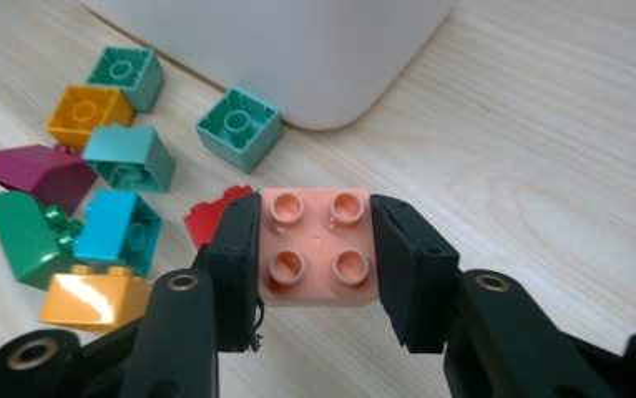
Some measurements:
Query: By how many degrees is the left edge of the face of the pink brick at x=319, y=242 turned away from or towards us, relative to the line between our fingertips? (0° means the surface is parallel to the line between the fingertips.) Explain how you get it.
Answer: Normal (right, down, forward): x=0.06, y=-0.46, z=-0.89
Line between the fingertips: x=0.99, y=0.01, z=0.10
Result: 2° away
